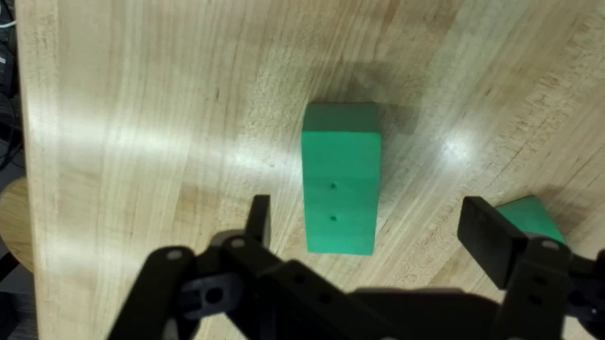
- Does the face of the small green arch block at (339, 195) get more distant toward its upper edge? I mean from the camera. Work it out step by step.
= Normal (right, down, forward): [-0.11, 0.50, -0.86]
Result: no
